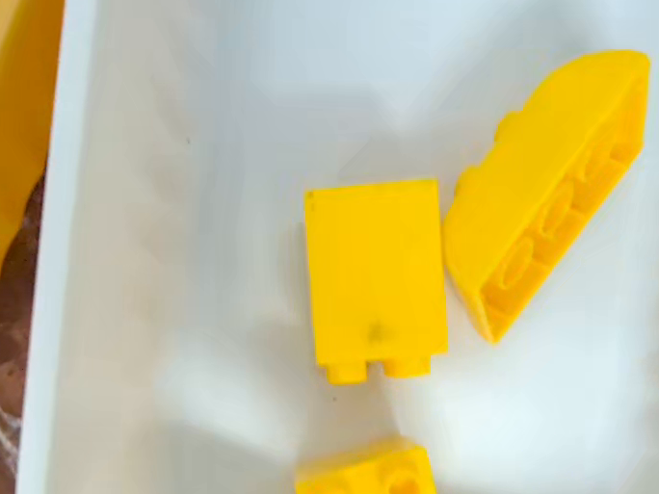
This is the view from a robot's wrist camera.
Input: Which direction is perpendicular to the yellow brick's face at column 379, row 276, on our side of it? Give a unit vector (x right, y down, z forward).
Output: [0.04, -0.16, -0.99]
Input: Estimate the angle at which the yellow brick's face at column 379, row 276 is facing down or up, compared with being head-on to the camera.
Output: 7° up.
